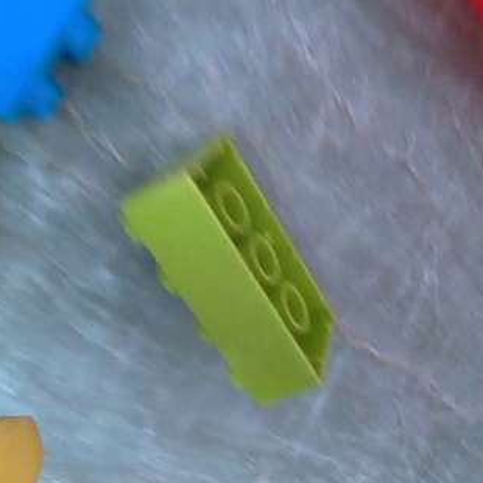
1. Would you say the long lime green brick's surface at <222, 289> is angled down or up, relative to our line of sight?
Down
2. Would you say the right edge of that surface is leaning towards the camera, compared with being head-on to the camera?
Yes
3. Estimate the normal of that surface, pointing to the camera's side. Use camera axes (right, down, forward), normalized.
x=-0.18, y=0.40, z=-0.90
